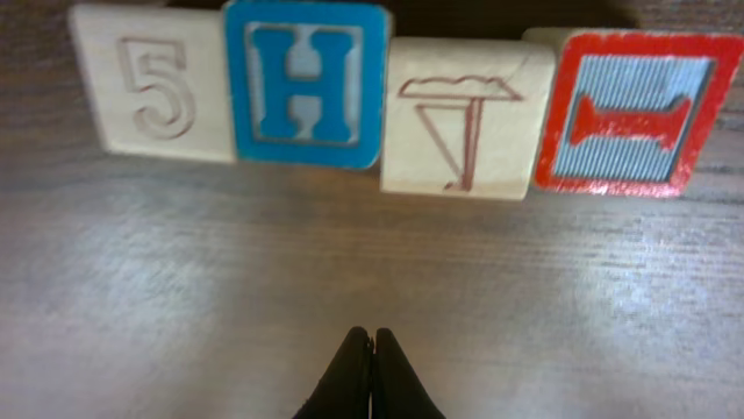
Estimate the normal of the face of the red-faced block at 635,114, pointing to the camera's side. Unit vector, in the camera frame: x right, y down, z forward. (-0.08, 0.45, -0.89)
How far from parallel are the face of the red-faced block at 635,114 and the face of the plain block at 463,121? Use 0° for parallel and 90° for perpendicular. 1°
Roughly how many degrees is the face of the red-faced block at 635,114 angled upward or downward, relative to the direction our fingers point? 2° downward
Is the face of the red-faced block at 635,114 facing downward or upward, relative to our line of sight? downward
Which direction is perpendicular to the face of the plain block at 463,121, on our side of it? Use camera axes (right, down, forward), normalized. (-0.09, 0.44, -0.89)
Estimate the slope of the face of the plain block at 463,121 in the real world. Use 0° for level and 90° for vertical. 1°
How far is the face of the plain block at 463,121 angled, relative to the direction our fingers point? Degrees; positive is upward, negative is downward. -2
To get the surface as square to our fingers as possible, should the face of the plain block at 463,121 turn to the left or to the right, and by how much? turn it 5° to the right
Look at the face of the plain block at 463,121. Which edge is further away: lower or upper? the lower edge
